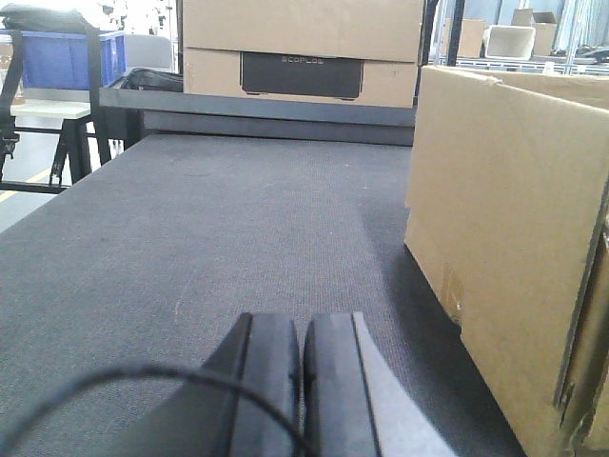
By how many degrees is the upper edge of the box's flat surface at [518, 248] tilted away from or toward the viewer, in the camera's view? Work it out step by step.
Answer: Normal (right, down, forward): [-1.00, 0.02, -0.04]
Result: 5° toward the viewer.
